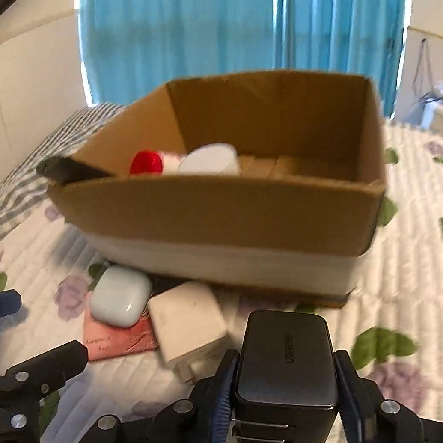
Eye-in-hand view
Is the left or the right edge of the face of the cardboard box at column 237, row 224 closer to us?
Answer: right
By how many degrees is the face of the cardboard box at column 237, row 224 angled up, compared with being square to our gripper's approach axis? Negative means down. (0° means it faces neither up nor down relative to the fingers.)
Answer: -44
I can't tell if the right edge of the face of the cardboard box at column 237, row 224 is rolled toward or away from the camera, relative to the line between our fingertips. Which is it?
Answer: toward
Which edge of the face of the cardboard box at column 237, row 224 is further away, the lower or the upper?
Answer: lower
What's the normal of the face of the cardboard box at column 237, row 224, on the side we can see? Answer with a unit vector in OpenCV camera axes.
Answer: [-0.32, 0.70, -0.64]
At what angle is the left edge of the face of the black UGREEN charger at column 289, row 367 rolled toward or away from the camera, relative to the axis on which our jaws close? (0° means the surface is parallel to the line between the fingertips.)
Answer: 1 degree toward
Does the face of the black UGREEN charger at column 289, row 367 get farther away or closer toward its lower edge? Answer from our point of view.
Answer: closer
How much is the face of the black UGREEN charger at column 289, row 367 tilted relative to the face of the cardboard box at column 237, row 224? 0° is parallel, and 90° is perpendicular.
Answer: 63 degrees
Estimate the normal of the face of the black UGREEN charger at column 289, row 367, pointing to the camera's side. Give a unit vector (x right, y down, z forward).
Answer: [-0.07, -0.95, -0.30]
